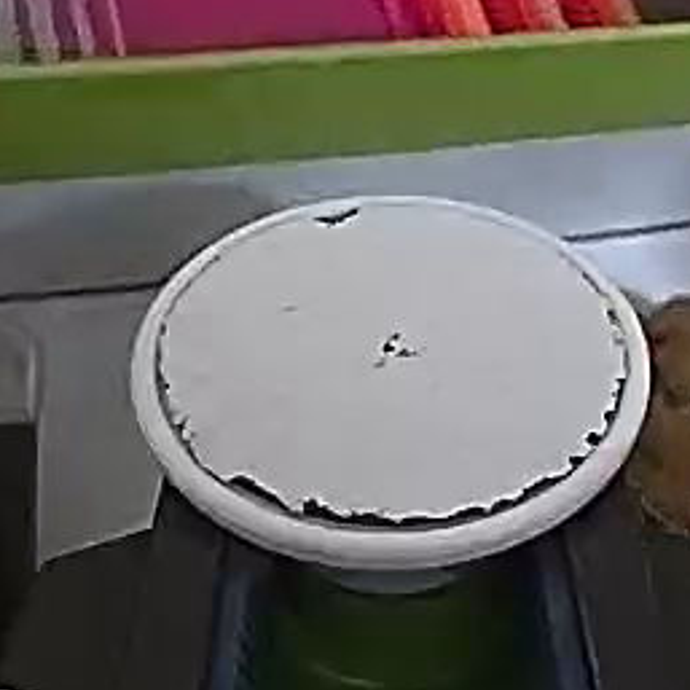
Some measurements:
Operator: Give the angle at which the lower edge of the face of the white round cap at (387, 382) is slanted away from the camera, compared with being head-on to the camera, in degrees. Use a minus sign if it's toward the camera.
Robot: -39
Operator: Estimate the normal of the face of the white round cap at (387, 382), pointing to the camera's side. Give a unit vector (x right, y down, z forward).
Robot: [-0.01, -0.65, -0.76]
